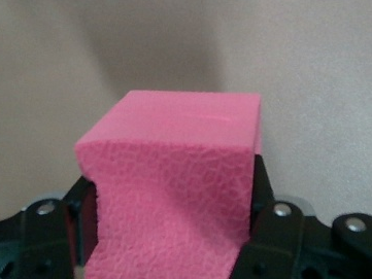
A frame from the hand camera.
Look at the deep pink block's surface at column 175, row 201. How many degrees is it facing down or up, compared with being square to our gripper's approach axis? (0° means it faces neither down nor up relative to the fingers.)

down by 6°

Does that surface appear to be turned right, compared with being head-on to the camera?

no

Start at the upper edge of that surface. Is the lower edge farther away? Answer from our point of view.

yes

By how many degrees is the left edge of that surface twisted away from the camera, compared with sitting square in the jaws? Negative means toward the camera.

9

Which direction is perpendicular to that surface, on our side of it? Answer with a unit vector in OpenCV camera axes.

x=-0.19, y=0.43, z=-0.88

